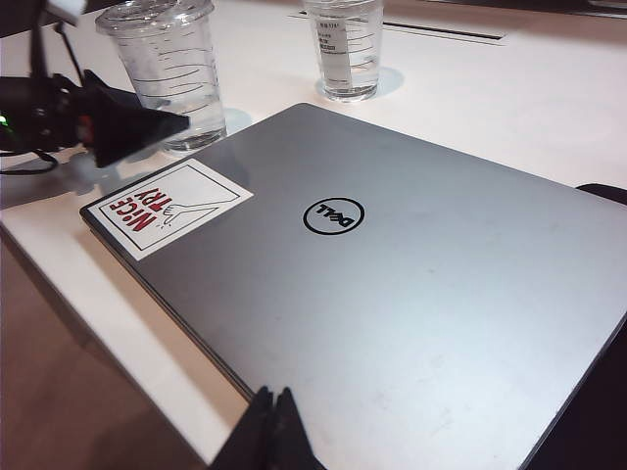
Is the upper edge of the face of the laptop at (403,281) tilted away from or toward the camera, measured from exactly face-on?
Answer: Away
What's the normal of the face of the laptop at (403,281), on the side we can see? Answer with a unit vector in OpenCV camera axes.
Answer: [-0.13, -0.77, -0.63]
